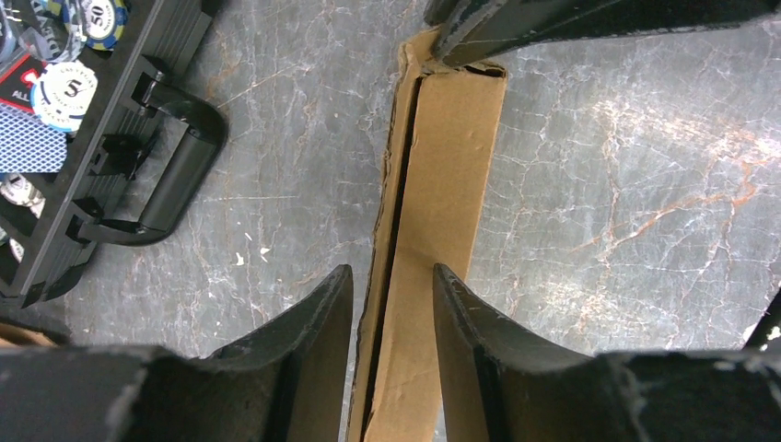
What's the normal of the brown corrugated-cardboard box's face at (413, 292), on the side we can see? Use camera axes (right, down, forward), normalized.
x=-0.07, y=0.17, z=-0.98
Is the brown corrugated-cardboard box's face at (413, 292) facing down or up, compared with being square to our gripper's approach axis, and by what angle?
41° up
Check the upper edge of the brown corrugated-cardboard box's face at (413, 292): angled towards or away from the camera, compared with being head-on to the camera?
towards
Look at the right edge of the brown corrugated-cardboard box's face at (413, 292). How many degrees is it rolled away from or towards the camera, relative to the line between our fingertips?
3° towards
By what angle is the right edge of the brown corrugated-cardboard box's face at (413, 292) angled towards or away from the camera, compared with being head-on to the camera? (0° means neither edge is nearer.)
1° towards
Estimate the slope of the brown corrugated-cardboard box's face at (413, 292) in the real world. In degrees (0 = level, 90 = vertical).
11°
